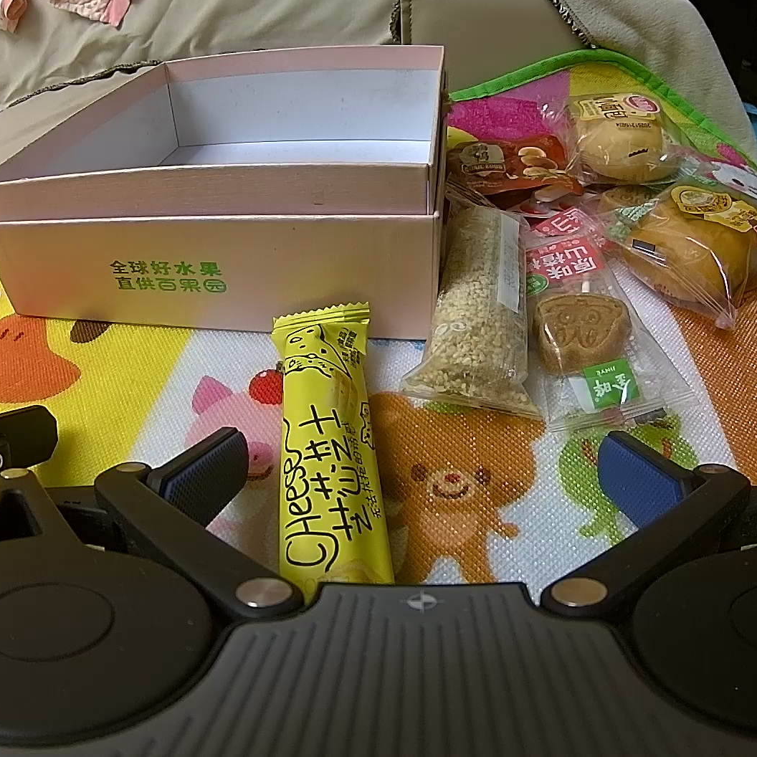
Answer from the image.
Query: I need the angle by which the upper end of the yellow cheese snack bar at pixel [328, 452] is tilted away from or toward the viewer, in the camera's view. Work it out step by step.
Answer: Ends: upper [324, 303]; lower [337, 600]
Axis, lower to upper (right, down, forward): x=-0.09, y=-0.69, z=0.72
Result: Away by 42 degrees
